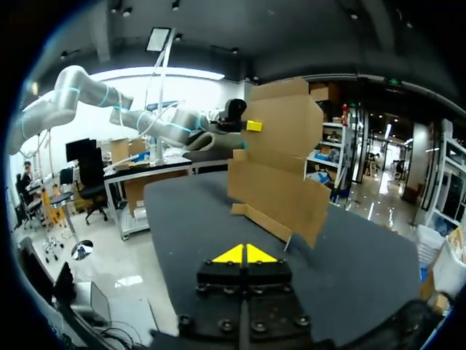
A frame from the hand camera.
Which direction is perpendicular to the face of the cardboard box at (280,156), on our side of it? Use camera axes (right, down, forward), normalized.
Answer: (-0.84, 0.08, -0.53)
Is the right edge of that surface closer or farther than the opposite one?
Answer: Closer
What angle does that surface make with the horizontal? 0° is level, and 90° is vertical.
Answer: 88°
